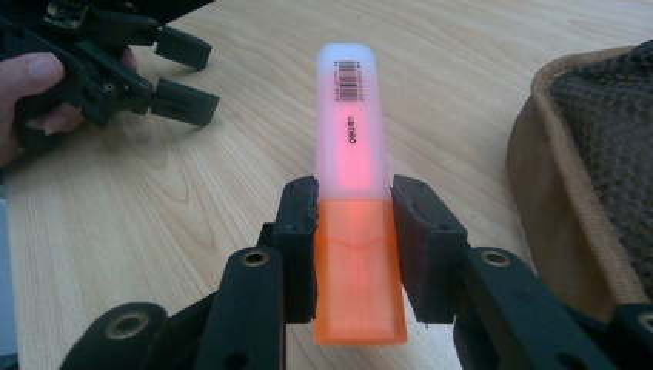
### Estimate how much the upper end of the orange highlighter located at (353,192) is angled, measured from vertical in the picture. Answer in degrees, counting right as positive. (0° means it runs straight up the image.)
-4

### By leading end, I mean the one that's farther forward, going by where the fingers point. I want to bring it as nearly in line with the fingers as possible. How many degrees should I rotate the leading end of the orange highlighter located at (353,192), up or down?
Turn it down by 40 degrees.

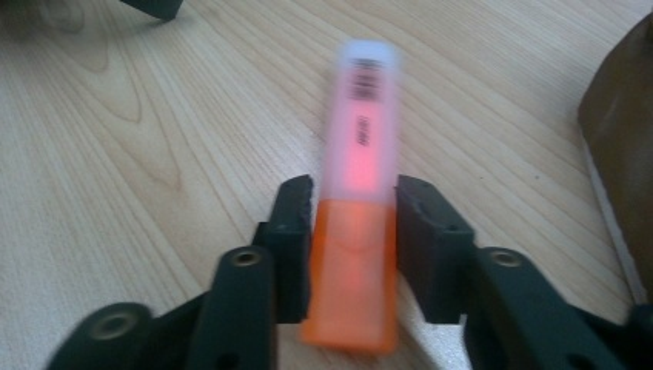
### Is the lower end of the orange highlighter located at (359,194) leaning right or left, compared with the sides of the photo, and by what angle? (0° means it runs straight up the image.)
Left by 5 degrees.

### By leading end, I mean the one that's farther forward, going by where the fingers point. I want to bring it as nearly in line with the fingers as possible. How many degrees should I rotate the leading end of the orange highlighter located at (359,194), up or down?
Turn it down by 46 degrees.

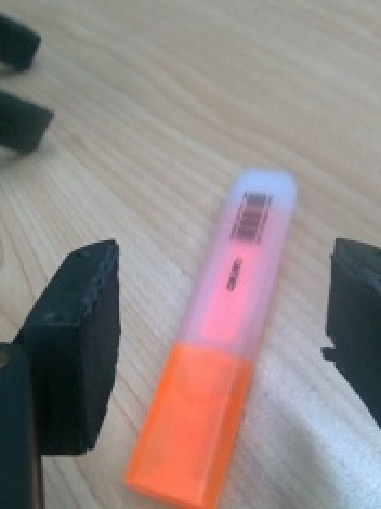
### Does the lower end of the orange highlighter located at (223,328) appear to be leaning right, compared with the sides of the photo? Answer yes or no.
No.

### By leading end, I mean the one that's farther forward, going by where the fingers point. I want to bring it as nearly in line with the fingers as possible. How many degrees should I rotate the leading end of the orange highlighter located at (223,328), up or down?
Turn it down by 39 degrees.

